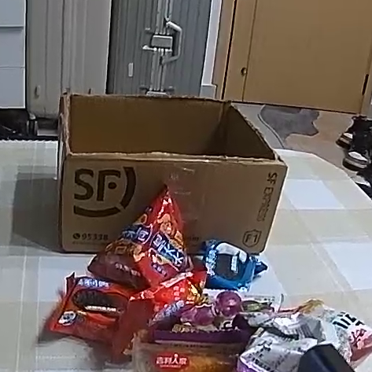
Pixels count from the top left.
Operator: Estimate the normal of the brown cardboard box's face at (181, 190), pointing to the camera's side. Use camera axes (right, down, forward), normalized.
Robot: [0.17, 0.47, -0.87]
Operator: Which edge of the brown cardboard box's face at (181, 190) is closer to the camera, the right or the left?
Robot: the left edge
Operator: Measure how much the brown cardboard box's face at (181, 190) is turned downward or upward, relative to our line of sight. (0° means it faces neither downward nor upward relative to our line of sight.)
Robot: downward by 29°
